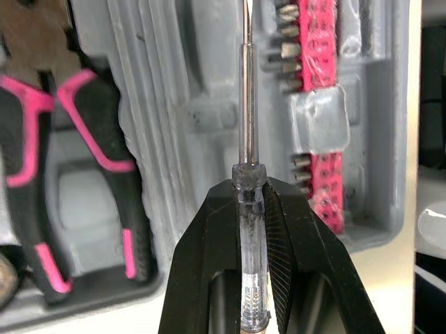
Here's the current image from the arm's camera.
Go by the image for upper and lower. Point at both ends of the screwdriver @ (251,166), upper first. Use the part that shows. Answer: (245,0) and (255,333)
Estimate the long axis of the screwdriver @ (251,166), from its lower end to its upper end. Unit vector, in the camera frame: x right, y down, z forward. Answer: (-0.04, -1.00, -0.09)
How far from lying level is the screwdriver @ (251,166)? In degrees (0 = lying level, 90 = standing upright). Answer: 7 degrees
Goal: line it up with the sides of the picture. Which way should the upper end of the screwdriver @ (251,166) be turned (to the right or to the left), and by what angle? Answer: Turn it right by 2 degrees
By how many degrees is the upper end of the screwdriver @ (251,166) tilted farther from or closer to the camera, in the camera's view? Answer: Closer by 7 degrees
